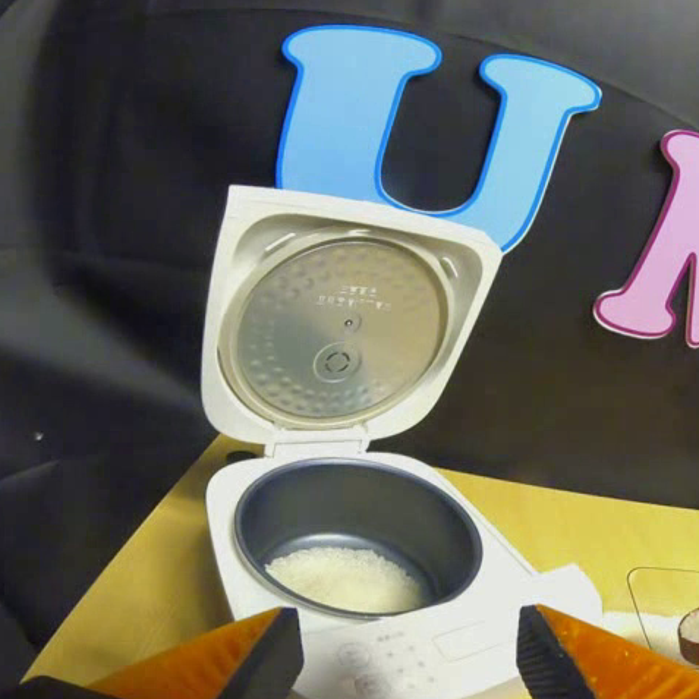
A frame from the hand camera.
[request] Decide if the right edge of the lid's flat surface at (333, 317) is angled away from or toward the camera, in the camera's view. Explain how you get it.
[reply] Normal (right, down, forward): x=0.33, y=0.49, z=-0.81
Result: away
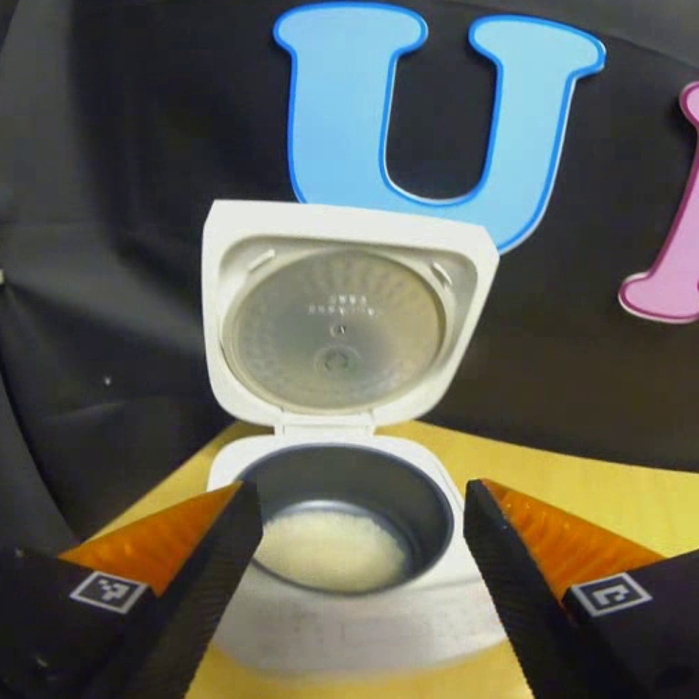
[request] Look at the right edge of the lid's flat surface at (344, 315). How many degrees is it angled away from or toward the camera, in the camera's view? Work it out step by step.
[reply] Normal (right, down, forward): x=0.14, y=0.63, z=-0.76
Result: away by 9°
